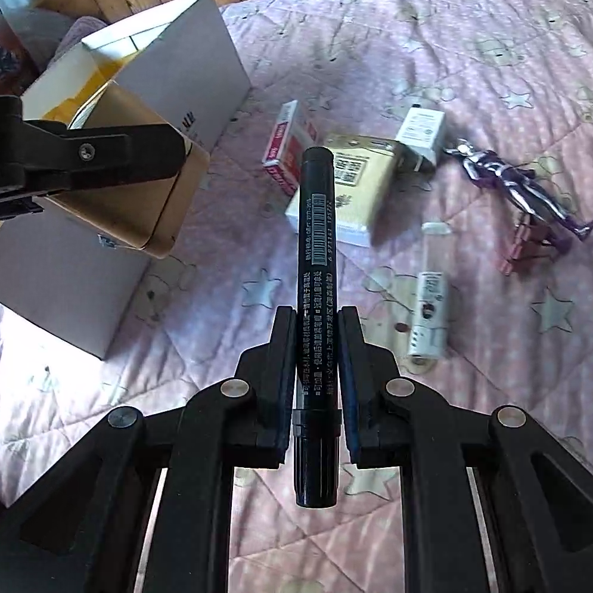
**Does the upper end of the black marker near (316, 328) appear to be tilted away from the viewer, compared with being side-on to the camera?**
yes

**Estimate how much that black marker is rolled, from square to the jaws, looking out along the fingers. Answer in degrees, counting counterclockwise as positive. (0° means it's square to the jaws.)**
0

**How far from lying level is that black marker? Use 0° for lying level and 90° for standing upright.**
7 degrees

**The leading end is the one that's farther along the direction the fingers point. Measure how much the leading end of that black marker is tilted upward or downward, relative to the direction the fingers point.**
46 degrees up

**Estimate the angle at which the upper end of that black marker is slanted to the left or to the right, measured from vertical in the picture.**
0 degrees

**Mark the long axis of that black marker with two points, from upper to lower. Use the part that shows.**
(315, 147) and (316, 507)

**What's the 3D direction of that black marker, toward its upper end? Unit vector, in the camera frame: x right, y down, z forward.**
[0.02, -0.96, 0.29]

